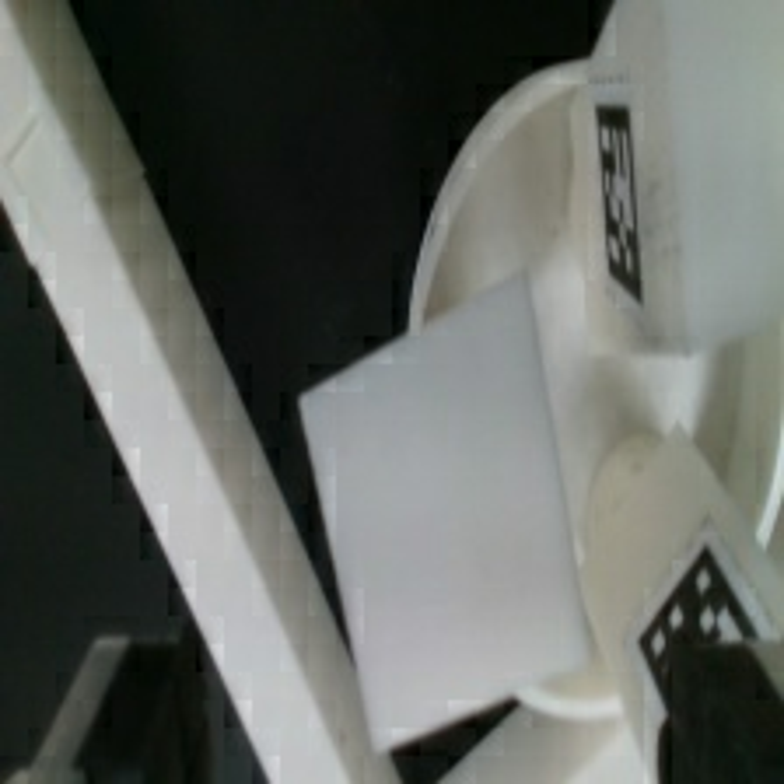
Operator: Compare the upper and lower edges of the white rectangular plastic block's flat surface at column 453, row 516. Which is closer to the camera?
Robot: upper
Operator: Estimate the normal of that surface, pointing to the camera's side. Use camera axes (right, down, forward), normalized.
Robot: [-0.09, 0.24, -0.97]
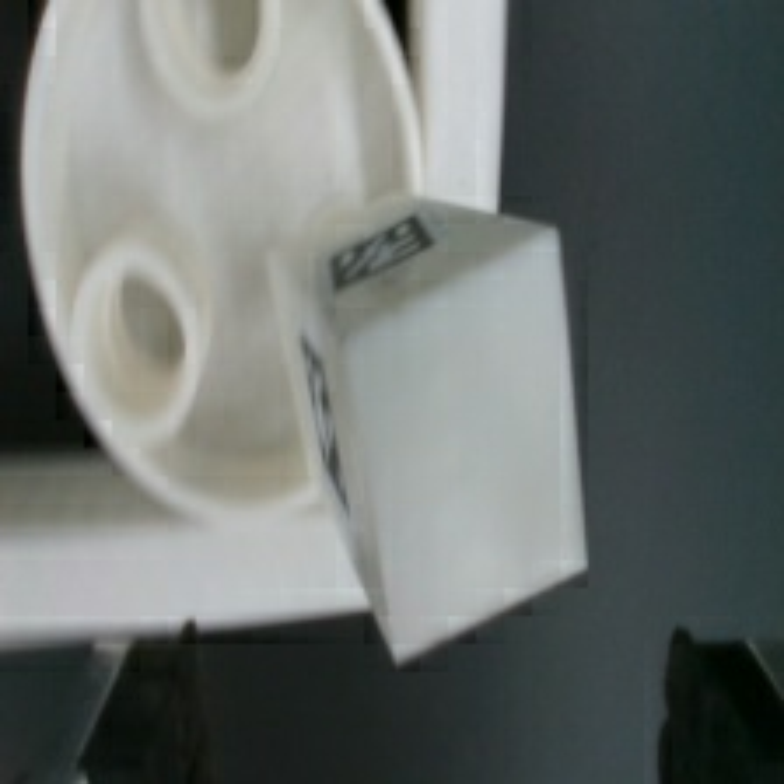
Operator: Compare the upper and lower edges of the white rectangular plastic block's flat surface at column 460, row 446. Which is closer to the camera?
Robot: upper
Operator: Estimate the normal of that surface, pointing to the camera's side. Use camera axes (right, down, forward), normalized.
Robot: [0.14, 0.34, -0.93]
